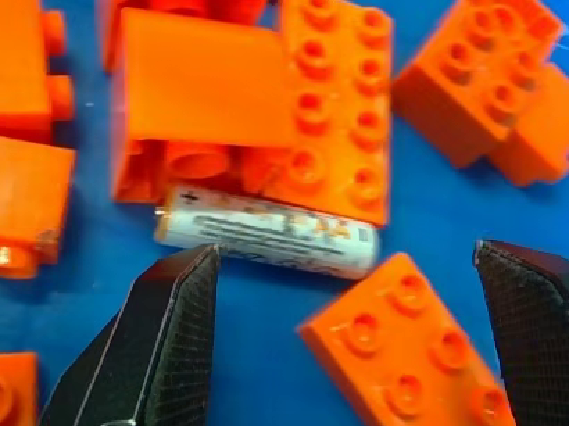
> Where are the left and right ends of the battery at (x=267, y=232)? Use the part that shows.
(x=158, y=207) and (x=377, y=257)
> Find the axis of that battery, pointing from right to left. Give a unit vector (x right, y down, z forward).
(-0.93, -0.22, -0.29)
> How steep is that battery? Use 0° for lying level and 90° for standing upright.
2°
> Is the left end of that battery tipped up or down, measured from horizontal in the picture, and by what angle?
up by 13°
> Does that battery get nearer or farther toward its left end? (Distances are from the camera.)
nearer
